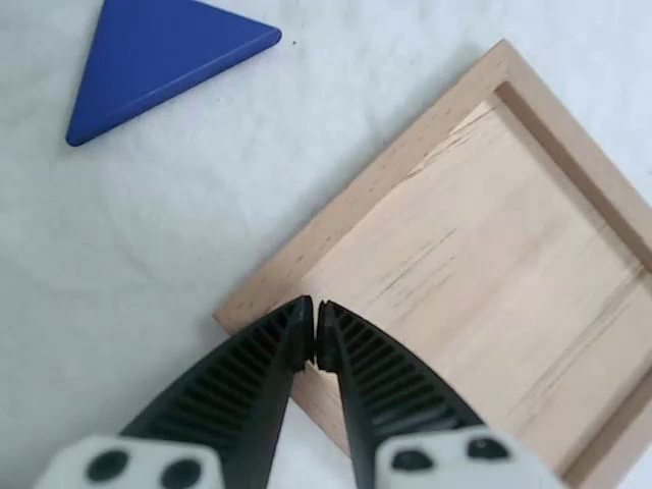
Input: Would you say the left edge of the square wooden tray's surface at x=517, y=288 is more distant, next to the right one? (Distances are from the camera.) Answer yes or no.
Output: No.
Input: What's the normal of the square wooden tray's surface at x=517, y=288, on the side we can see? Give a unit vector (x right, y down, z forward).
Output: x=0.15, y=-0.03, z=-0.99
